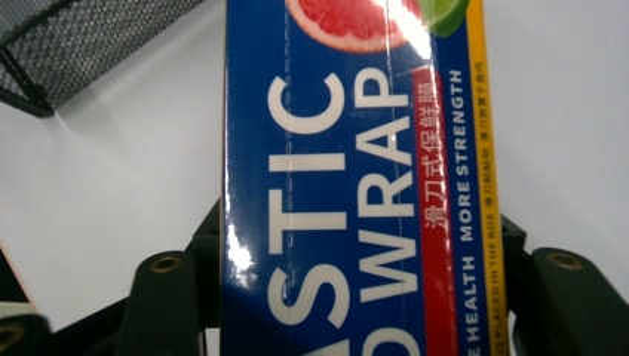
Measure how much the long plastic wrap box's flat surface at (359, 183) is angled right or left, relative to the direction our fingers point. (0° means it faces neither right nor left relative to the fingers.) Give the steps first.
Normal (right, down, forward): (-0.02, -0.12, -0.99)
Fingers: (-0.01, -0.31, 0.95)
Result: 2 degrees left

